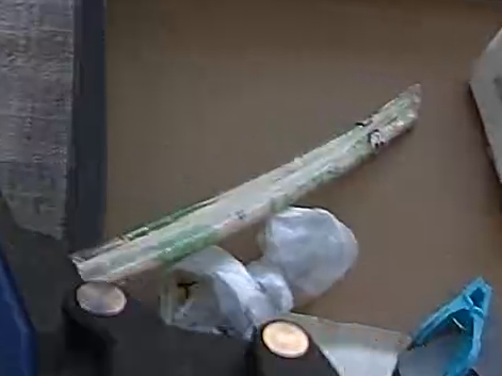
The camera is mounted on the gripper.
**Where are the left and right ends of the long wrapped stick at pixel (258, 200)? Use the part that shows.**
(77, 279) and (426, 100)

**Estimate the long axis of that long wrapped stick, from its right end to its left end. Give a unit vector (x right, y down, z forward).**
[-0.68, 0.29, -0.67]

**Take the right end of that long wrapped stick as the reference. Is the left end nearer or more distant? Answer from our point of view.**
Nearer

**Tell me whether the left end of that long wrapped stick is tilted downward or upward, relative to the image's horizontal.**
Downward

